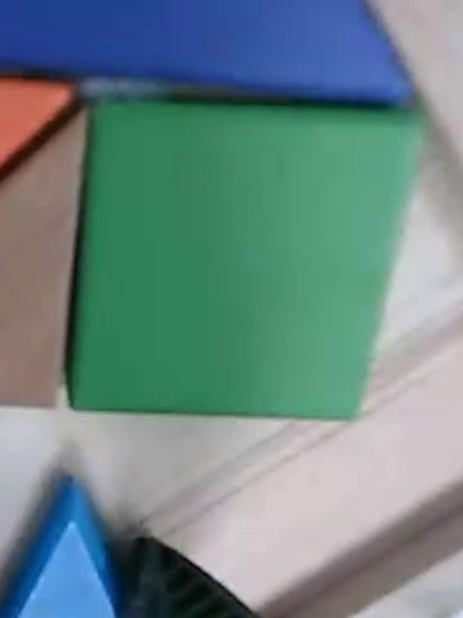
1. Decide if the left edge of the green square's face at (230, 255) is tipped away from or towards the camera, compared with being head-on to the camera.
towards
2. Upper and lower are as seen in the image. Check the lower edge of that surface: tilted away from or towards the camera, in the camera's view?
away
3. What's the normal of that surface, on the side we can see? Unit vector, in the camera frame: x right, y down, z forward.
[0.20, 0.28, -0.94]
